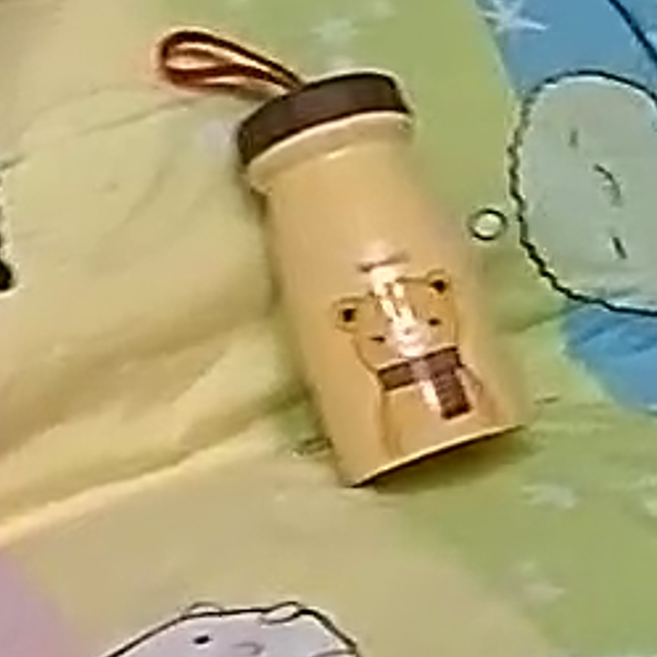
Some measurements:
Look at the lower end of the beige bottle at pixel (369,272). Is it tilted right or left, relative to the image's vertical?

Right.

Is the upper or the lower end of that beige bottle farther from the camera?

Upper.

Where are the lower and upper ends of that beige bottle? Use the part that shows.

(432,467) and (305,79)

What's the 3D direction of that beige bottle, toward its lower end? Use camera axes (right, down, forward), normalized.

(0.29, 0.92, -0.25)

